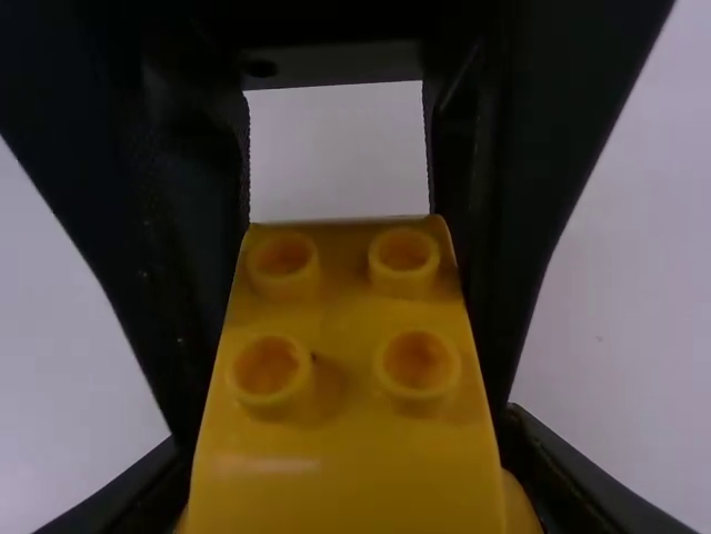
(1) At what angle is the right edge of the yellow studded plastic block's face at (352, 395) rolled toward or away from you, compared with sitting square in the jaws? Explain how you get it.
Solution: Normal (right, down, forward): x=0.01, y=-0.59, z=-0.81
Line between the fingertips: x=1.00, y=-0.01, z=-0.01
Result: 1 degree away from me
